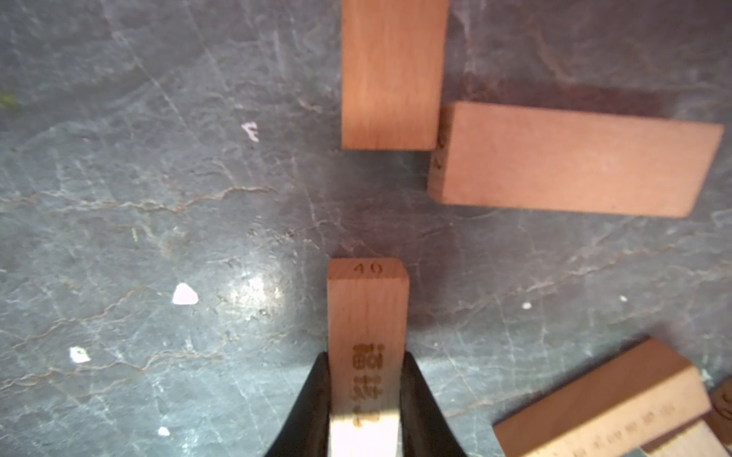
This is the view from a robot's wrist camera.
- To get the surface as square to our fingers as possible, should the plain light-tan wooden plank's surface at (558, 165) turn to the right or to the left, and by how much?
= Turn it 4 degrees to the left.
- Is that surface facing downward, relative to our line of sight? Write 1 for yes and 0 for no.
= 1
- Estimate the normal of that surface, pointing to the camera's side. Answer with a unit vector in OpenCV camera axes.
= [0.07, 0.31, -0.95]
